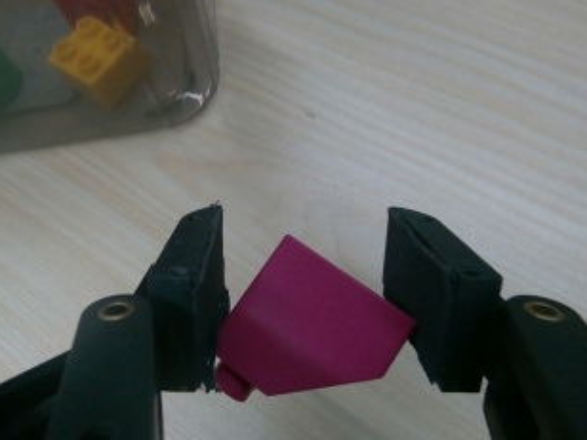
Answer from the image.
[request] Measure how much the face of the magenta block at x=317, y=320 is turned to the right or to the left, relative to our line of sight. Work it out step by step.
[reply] Normal (right, down, forward): (0.01, -0.35, -0.94)
Result: 4° right.
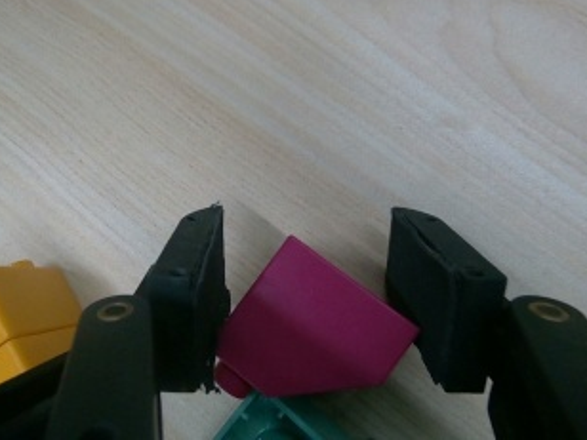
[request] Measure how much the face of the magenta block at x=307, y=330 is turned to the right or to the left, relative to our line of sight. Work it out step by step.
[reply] Normal (right, down, forward): (-0.04, -0.06, -1.00)
Result: 0°.
